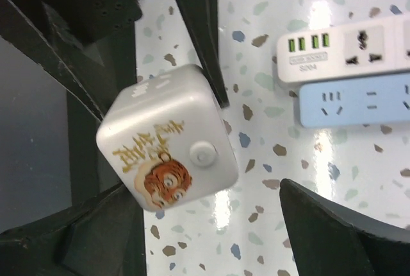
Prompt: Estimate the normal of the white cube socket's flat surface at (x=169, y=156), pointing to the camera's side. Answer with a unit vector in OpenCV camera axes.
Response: [0.08, 0.46, -0.88]

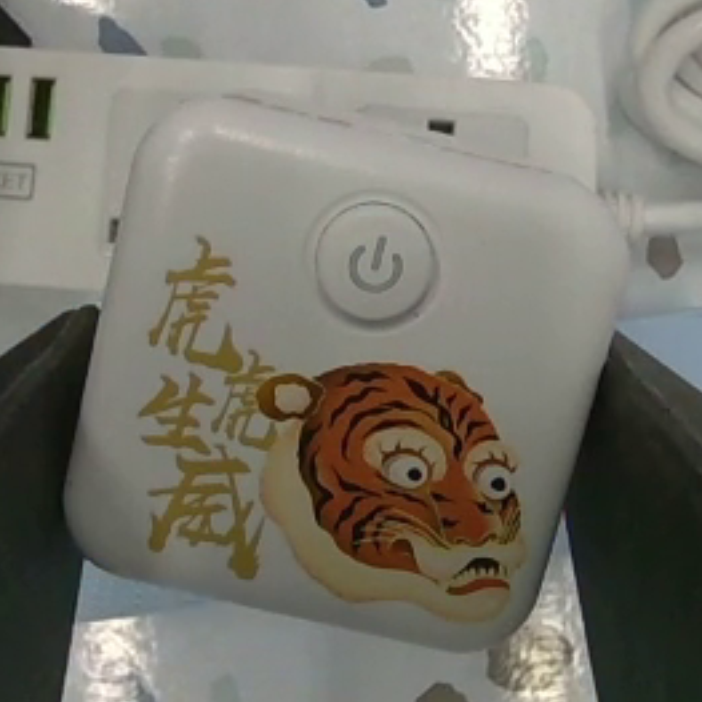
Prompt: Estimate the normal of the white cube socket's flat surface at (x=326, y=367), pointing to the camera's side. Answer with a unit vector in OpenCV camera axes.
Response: [-0.01, 0.27, -0.96]

